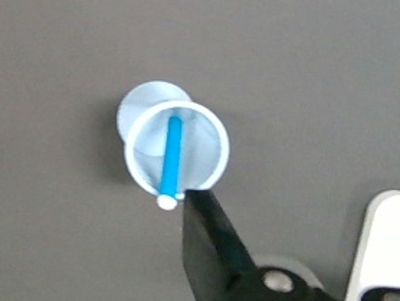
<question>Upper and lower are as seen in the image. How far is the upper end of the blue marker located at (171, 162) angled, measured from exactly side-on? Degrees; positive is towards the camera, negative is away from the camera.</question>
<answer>-39</answer>
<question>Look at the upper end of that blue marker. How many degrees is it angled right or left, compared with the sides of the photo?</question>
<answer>right by 7 degrees</answer>
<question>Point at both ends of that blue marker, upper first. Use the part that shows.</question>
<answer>(177, 116) and (165, 209)</answer>
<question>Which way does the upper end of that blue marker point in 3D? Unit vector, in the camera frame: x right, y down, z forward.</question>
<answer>(0.08, -0.76, 0.64)</answer>
